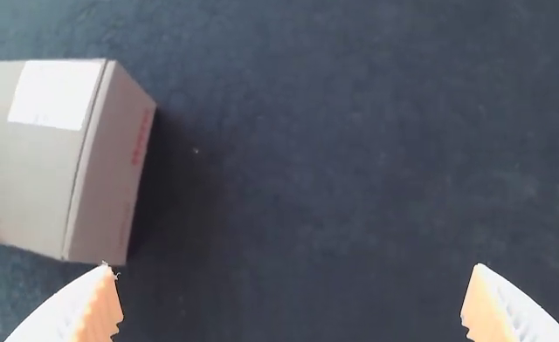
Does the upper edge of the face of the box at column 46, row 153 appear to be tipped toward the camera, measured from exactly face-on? no
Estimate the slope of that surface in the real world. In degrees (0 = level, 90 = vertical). 2°
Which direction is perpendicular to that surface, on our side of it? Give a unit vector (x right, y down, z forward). [-0.05, -0.21, -0.98]
